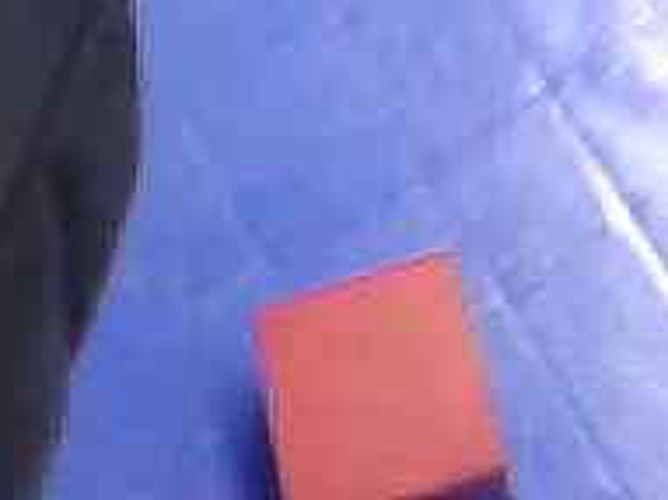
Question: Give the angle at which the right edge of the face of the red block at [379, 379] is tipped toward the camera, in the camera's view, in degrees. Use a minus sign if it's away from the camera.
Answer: 7

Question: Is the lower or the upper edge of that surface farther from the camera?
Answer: Upper.

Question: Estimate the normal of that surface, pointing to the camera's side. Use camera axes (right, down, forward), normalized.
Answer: x=-0.14, y=-0.30, z=-0.94

